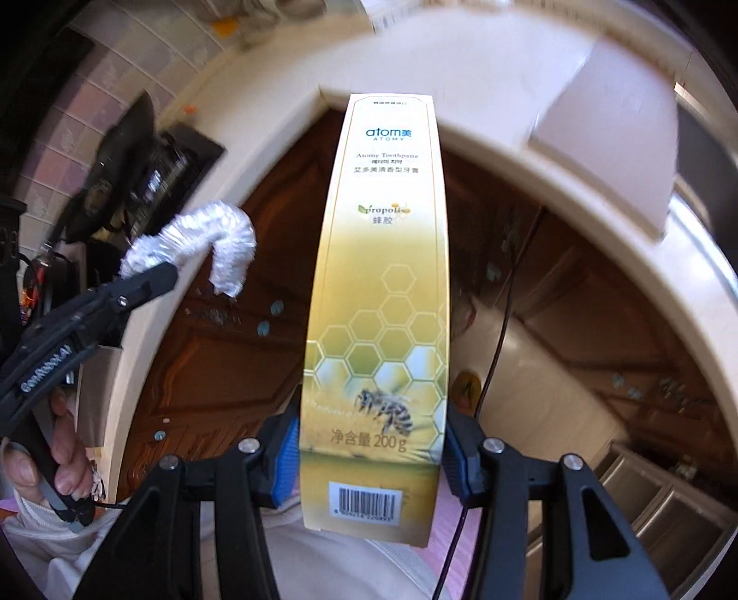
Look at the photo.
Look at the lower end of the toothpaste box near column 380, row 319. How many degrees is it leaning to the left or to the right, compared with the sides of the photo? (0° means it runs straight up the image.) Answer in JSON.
{"direction": "left", "degrees": 3}
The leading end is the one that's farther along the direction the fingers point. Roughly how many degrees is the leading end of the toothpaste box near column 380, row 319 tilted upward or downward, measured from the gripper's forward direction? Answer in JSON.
{"direction": "up", "degrees": 61}
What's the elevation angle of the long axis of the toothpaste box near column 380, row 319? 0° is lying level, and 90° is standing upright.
6 degrees
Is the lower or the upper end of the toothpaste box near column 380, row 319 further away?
The upper end
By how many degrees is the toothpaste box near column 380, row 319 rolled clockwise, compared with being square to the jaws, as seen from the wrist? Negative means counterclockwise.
4
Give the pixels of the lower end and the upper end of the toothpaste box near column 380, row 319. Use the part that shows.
column 365, row 545 and column 390, row 92
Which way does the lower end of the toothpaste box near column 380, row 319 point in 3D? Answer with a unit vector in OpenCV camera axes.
[-0.06, 0.95, -0.30]
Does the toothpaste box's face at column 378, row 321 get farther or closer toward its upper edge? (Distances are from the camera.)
Farther
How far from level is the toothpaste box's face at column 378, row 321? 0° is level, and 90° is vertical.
12 degrees
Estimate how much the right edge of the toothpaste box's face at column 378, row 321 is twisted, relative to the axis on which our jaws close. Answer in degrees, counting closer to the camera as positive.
9
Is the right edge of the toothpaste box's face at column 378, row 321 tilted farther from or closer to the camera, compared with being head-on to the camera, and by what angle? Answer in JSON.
{"direction": "closer", "degrees": 7}
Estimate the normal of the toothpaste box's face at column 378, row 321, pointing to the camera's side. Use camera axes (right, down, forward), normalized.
[-0.15, -0.31, -0.94]
